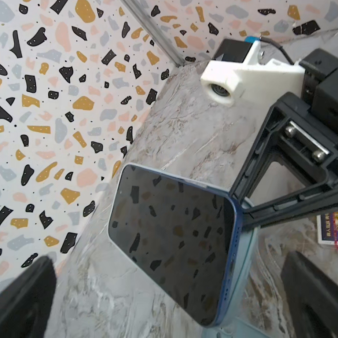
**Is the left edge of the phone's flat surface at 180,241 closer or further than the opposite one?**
further

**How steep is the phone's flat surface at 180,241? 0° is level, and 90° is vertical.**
15 degrees

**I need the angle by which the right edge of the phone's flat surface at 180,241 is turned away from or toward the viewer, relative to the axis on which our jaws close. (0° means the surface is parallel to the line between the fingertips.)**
45 degrees toward

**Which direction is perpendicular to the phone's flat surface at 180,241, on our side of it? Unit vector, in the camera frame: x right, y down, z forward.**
[-0.70, -0.23, -0.67]

